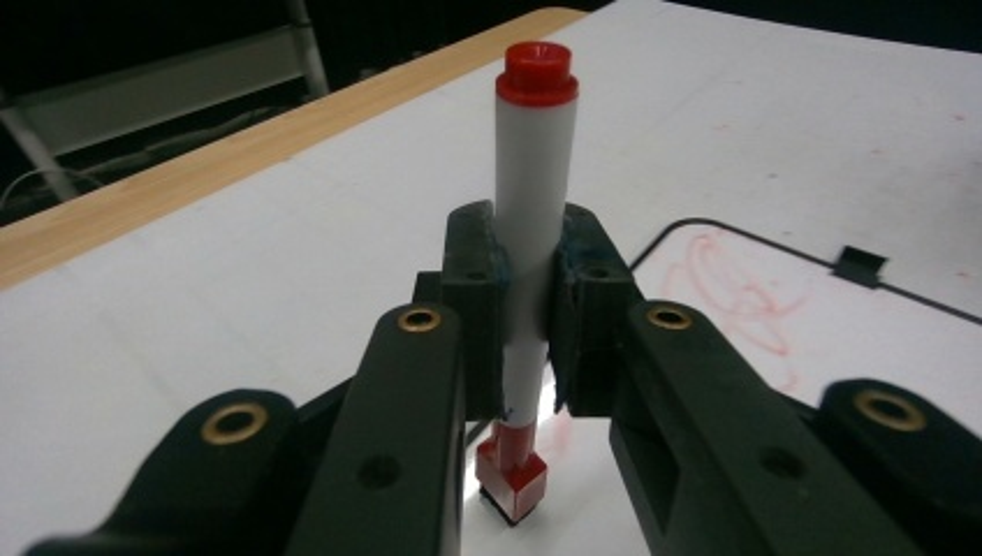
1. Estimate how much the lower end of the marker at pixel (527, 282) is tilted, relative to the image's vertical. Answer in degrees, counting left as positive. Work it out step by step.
Ends: lower (513, 522); upper (540, 42)
Result: 3
